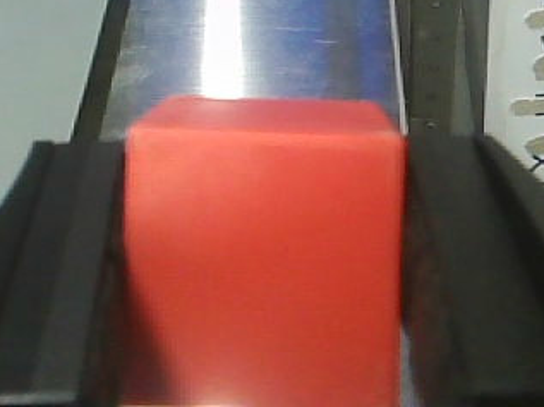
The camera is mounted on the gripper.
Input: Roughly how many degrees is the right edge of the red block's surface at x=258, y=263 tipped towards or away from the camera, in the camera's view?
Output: 2 degrees away
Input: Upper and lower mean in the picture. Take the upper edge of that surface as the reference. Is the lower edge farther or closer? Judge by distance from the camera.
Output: farther
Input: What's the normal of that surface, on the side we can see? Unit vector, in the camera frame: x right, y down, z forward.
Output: x=0.04, y=0.38, z=-0.92
